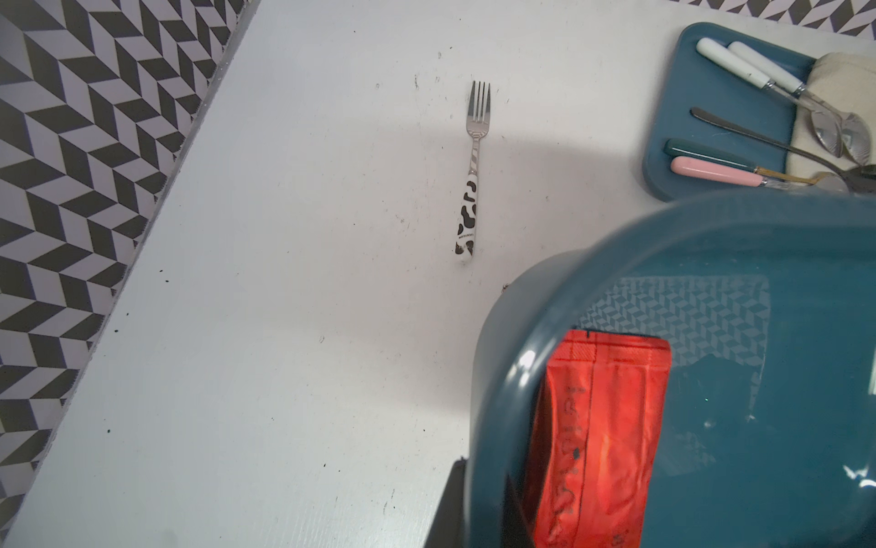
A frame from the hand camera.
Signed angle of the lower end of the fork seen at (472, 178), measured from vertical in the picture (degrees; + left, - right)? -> 6
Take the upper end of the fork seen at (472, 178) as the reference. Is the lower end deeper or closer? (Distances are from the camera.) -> Closer
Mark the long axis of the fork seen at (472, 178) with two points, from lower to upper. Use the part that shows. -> (463, 260) and (482, 82)
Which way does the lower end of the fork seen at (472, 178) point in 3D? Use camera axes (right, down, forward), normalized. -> x=-0.13, y=0.93, z=-0.34
